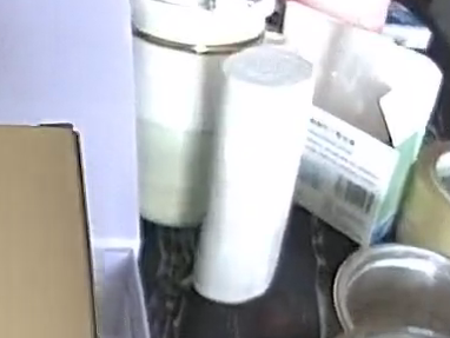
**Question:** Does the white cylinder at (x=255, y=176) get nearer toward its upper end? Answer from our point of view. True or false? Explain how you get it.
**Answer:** Ends: upper (x=277, y=47); lower (x=227, y=304)
Axis, lower to upper (right, down, forward): (0.15, -0.84, -0.53)
Result: True.

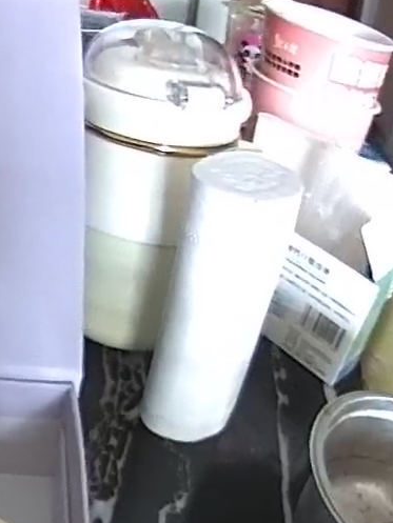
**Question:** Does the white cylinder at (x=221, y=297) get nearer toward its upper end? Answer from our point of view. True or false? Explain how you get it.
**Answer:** Ends: upper (x=254, y=151); lower (x=180, y=443)
Axis, lower to upper (right, down, forward): (0.19, -0.84, -0.50)
Result: True.

